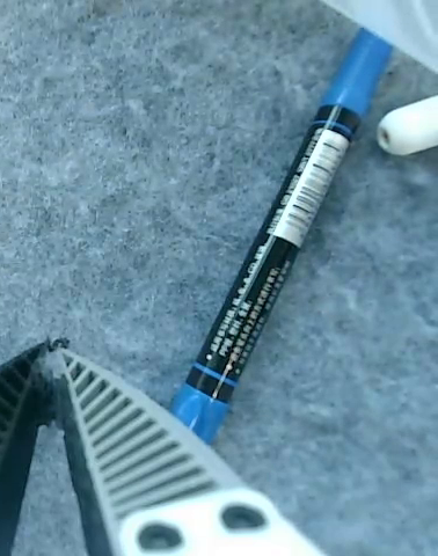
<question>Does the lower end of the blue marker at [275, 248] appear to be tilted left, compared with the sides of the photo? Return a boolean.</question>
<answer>True</answer>
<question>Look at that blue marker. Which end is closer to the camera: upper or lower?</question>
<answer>The lower end.</answer>
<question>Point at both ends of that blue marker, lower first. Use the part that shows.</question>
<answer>[187, 431] and [377, 33]</answer>
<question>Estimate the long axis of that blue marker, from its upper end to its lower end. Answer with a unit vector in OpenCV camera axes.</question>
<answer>[-0.42, 0.89, -0.16]</answer>
